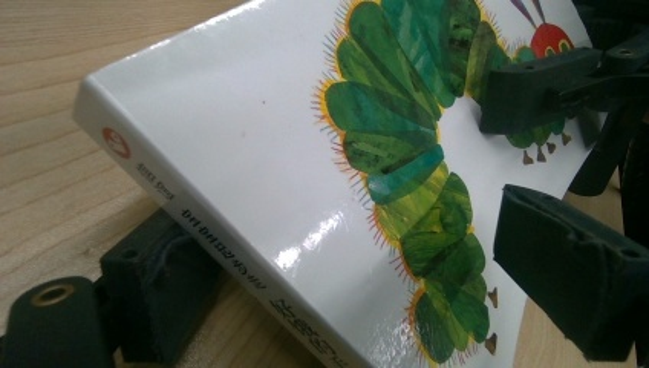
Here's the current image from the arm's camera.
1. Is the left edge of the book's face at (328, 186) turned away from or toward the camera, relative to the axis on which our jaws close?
Toward.
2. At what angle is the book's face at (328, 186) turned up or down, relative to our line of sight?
11 degrees up.
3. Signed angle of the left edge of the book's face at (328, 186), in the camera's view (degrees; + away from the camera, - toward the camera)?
-32
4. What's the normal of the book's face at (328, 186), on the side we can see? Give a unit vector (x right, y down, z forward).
[0.51, -0.16, -0.85]
